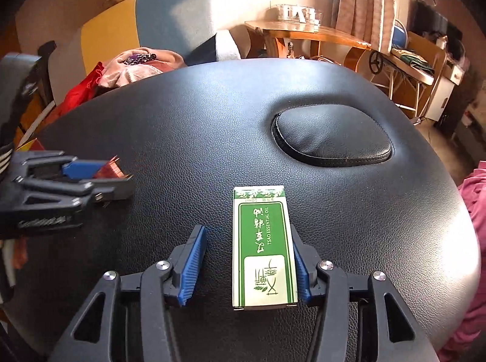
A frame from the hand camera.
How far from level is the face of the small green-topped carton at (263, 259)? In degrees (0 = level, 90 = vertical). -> 5°.
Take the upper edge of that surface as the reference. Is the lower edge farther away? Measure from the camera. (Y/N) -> N
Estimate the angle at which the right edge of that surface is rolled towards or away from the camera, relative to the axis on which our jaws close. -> 5° towards.
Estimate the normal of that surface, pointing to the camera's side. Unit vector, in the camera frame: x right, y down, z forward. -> x=-0.08, y=-0.64, z=-0.76
